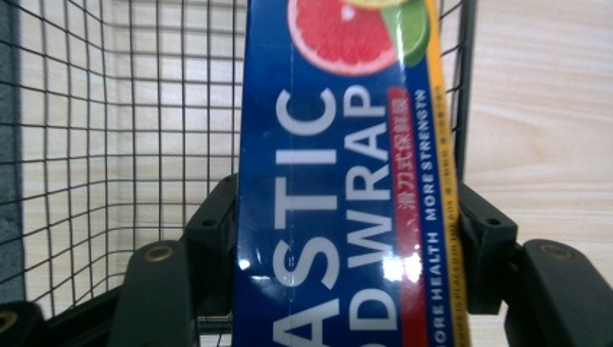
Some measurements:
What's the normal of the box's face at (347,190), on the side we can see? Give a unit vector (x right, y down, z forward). (0.02, -0.14, -0.99)
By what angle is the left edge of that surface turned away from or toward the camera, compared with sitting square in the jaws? 1 degree toward the camera
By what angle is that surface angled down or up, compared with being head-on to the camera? 5 degrees up
